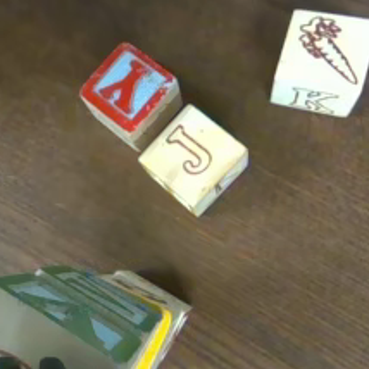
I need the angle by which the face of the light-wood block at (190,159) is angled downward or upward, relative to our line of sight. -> 13° up
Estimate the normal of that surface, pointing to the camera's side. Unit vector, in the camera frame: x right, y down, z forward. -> x=-0.08, y=-0.18, z=-0.98
